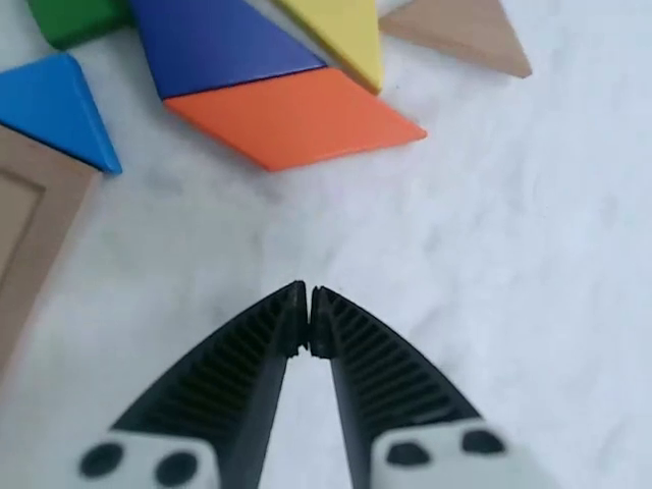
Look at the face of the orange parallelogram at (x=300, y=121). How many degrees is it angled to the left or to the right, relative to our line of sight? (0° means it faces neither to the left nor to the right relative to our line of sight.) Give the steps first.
Normal (right, down, forward): (0.08, 0.11, -0.99)
Result: 2 deg to the right

